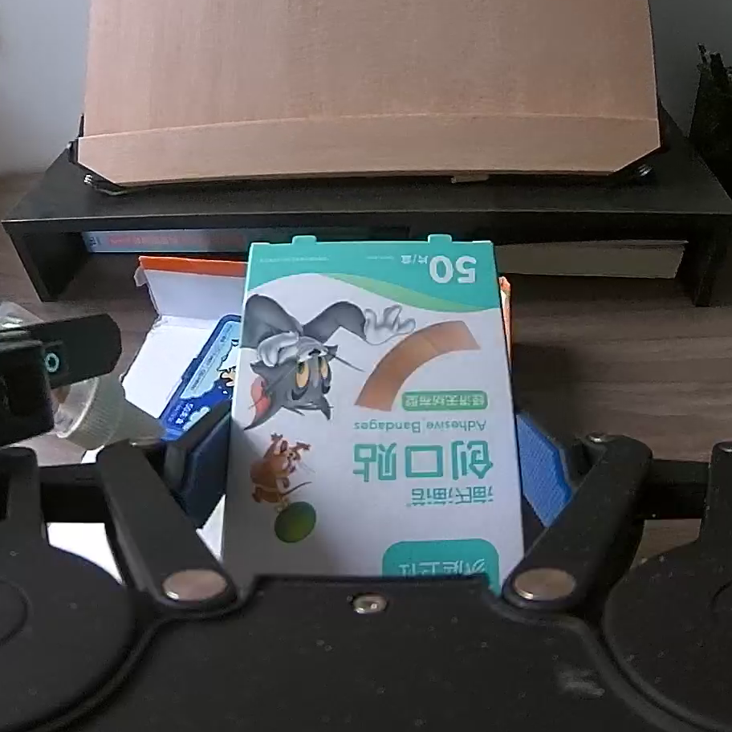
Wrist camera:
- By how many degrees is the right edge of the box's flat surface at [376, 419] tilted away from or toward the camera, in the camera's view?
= 1° toward
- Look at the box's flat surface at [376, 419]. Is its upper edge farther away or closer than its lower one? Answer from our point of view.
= farther away
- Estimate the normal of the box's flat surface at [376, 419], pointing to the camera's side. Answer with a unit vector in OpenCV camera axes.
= [-0.03, -0.40, -0.92]
